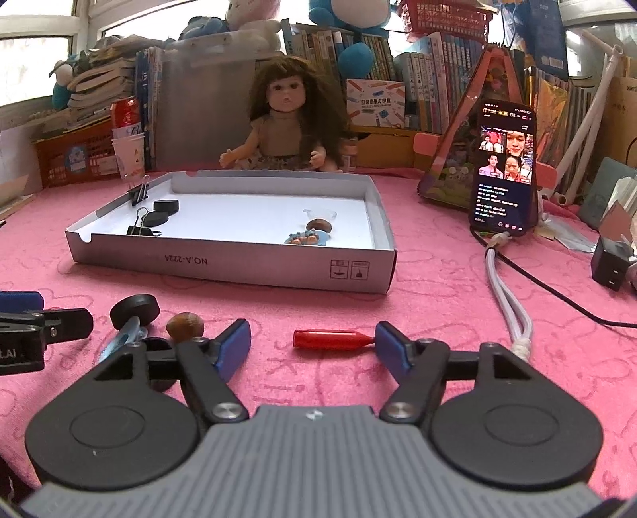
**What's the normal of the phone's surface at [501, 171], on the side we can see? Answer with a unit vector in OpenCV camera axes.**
(-0.49, 0.11, -0.86)

